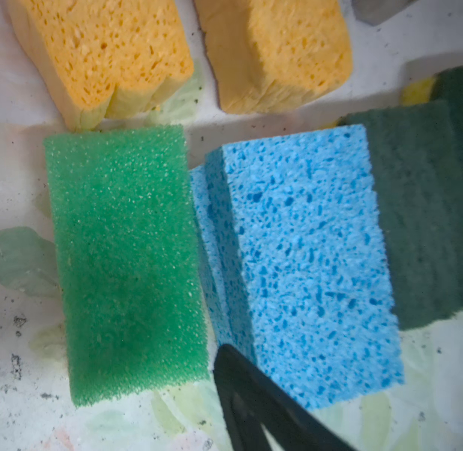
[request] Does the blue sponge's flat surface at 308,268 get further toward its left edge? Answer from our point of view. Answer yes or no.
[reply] no
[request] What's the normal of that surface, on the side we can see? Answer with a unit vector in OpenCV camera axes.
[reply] [0.59, 0.00, -0.81]
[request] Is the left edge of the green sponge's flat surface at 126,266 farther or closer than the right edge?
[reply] closer
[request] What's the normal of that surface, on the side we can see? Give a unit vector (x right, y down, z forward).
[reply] [0.56, -0.02, -0.83]
